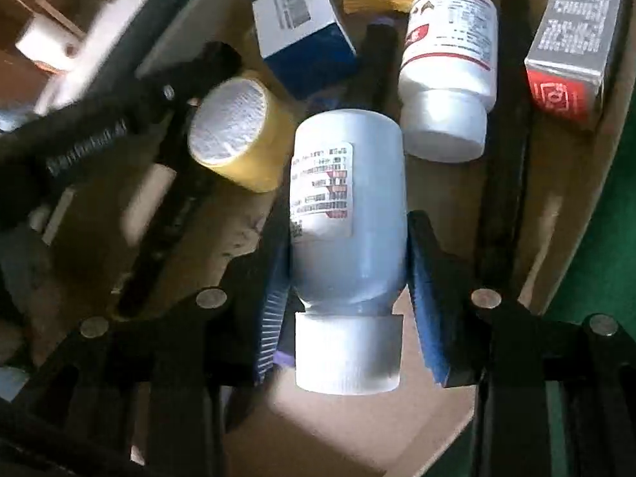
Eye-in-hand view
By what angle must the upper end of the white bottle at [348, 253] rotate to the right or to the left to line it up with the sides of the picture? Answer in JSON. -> {"turn": "left", "degrees": 1}
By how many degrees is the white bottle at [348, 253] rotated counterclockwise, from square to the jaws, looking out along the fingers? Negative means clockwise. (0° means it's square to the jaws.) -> -1
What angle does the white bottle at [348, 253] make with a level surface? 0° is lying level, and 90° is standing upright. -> 4 deg
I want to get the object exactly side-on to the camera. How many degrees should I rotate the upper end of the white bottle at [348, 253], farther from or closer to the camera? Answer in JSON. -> {"turn": "closer", "degrees": 5}
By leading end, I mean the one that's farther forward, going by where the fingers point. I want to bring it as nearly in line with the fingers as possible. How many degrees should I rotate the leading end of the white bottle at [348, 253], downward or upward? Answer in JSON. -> {"turn": "down", "degrees": 52}
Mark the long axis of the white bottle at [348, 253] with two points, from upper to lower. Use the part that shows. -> [350, 109] and [346, 394]
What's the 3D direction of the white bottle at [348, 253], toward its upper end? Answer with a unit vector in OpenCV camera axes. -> [0.03, -0.99, 0.12]
